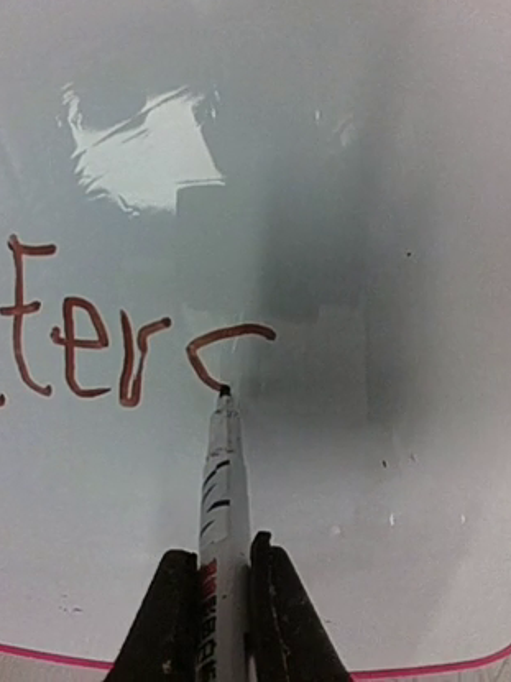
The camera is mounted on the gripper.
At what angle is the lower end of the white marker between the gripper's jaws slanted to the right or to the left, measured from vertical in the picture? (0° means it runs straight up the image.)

0 deg

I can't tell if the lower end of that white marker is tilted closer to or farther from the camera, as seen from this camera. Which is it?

Closer

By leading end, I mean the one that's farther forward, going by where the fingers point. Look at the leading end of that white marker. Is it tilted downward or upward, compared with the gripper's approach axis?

Down

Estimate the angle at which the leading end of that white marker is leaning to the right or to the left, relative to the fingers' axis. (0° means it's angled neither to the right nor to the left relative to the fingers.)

0 deg

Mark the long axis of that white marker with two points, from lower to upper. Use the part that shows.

(224, 681) and (225, 387)

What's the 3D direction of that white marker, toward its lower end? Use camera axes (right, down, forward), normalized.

(0.05, 0.24, -0.97)

